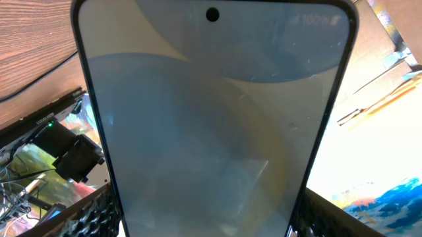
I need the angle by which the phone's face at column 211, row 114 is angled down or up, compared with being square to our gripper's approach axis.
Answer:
1° up
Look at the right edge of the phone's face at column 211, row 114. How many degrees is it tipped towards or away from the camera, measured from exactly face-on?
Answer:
2° towards
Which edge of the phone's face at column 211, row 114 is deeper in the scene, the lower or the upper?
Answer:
lower
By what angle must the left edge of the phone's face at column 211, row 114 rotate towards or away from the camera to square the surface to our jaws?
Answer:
turn it 2° towards the camera
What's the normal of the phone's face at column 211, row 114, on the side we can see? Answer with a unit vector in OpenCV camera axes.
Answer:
(-0.04, 0.42, -0.91)
